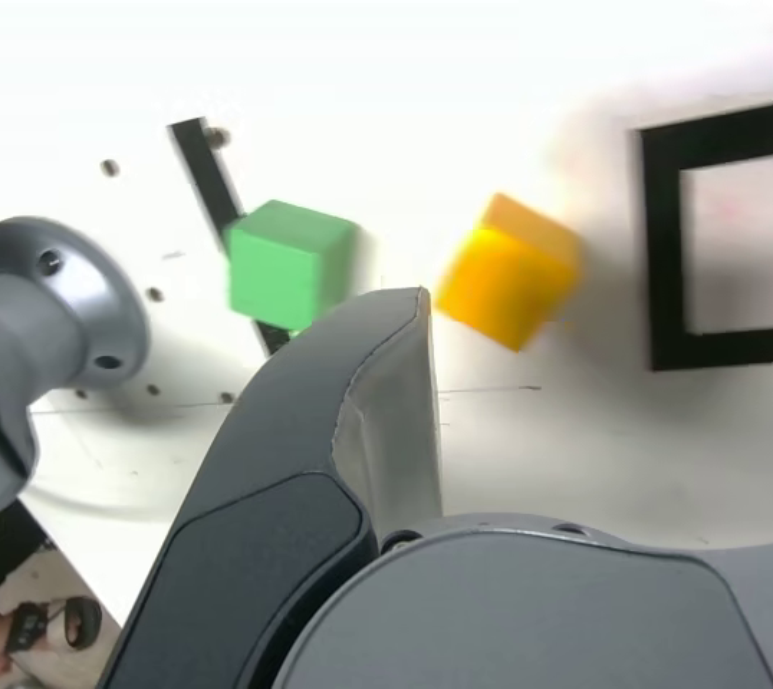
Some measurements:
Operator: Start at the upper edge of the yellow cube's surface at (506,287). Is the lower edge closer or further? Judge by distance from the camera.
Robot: further
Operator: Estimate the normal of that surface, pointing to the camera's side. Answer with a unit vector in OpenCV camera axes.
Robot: [-0.29, 0.51, -0.81]
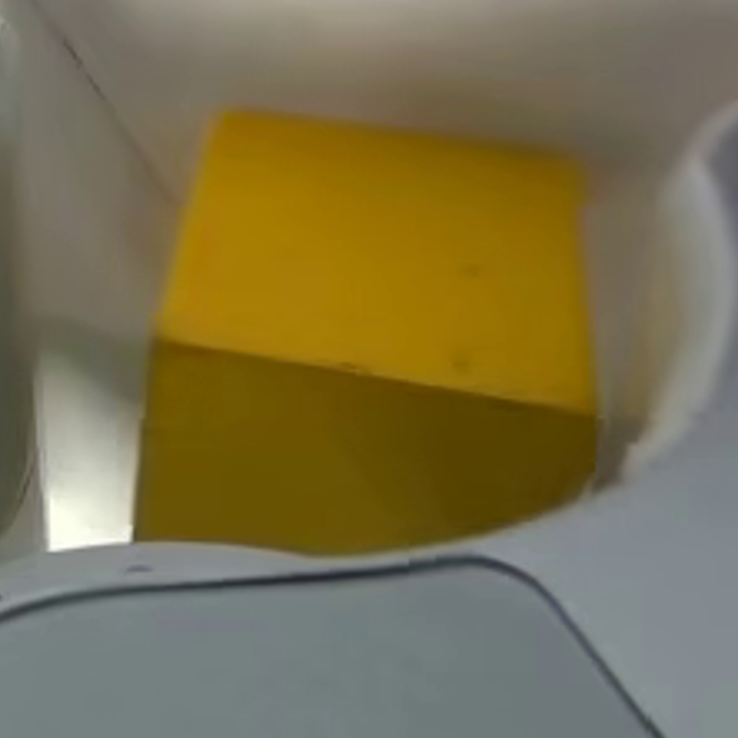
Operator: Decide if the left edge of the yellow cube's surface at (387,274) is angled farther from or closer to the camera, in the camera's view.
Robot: closer to the camera
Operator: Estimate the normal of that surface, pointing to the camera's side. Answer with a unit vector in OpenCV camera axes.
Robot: [0.18, -0.73, -0.67]
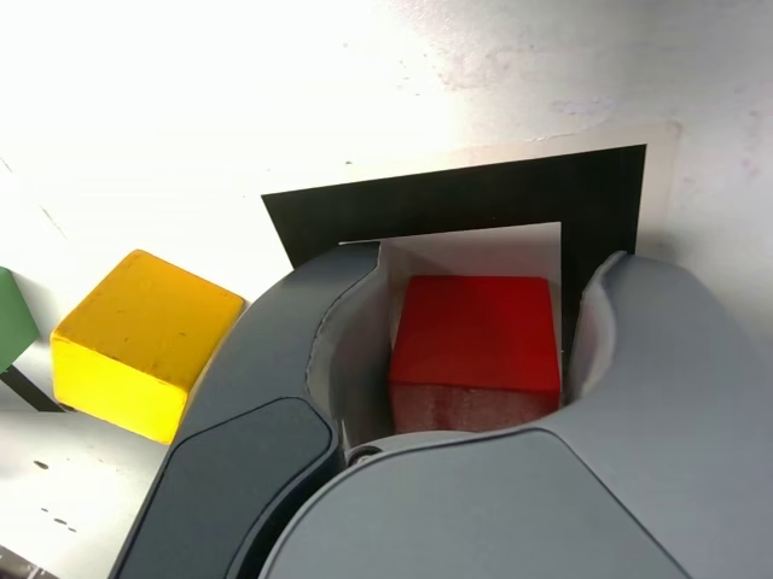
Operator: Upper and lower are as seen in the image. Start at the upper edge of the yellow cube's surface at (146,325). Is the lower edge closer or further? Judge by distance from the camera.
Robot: closer
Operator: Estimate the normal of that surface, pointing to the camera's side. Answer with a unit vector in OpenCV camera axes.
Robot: [0.43, -0.61, -0.66]
